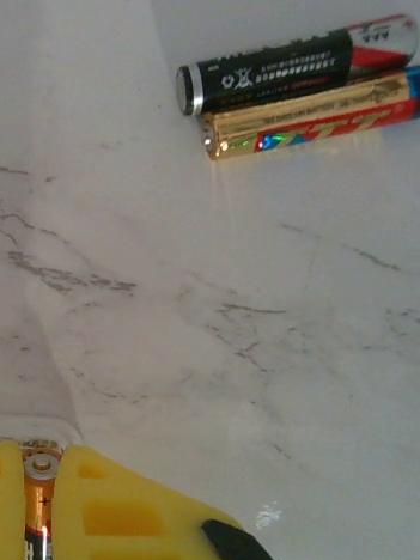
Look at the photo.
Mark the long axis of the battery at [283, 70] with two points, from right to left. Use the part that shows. [417, 40] and [176, 93]
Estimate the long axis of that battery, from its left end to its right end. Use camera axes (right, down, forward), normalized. x=0.97, y=-0.16, z=0.19
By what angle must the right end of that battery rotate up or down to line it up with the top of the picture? turn it 12° down
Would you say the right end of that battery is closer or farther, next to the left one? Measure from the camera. farther
